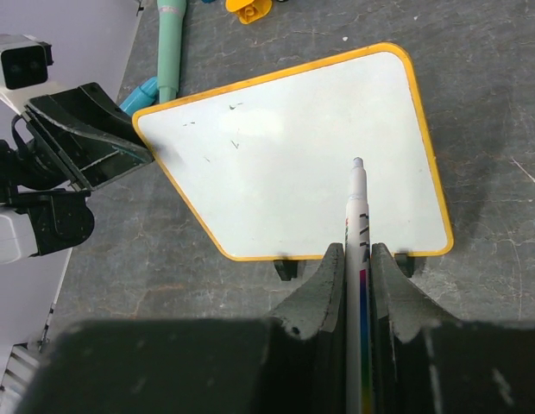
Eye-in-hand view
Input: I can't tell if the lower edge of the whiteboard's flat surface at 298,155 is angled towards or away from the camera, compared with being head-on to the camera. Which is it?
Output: Away.
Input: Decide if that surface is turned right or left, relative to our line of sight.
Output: Left.
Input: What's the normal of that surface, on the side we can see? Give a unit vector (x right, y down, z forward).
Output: x=-0.46, y=0.61, z=-0.65
